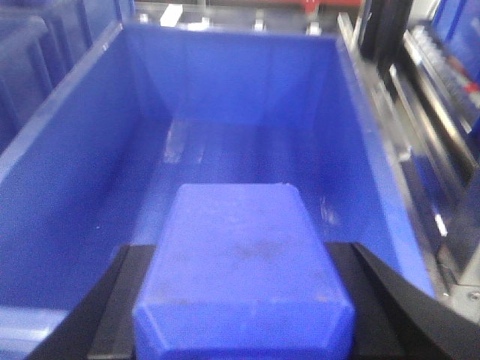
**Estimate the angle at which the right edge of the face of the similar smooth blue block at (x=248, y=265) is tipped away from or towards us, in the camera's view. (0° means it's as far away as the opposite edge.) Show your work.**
Normal (right, down, forward): (-0.01, -0.91, -0.41)
Result: 0 deg

